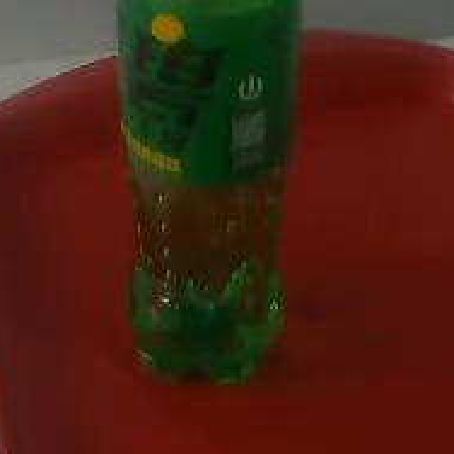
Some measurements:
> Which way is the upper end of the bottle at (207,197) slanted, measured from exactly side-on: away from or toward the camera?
Toward the camera.
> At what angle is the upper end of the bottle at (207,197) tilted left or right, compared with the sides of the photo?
Right by 1 deg.
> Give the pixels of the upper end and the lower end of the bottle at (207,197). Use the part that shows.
(210,0) and (204,380)
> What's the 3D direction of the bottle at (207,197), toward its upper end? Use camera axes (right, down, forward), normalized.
x=0.01, y=-0.74, z=-0.67
